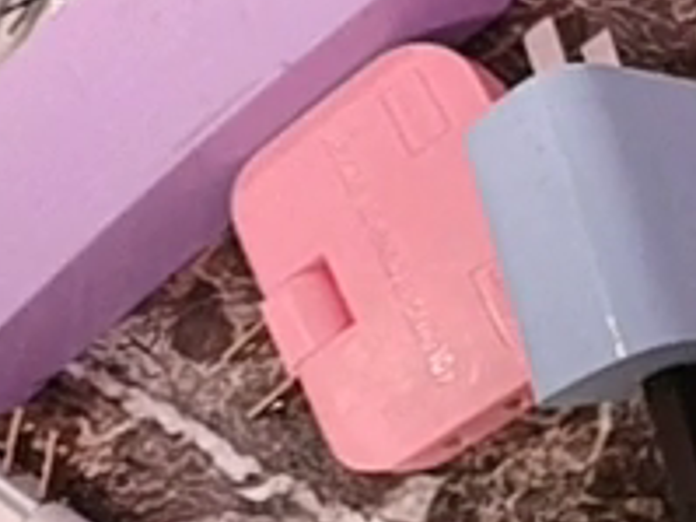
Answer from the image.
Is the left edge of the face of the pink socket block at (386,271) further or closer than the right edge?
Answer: Further.
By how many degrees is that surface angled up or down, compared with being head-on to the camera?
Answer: 8 degrees up.
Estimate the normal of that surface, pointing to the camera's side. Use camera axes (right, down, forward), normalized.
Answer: x=-0.56, y=-0.12, z=-0.82
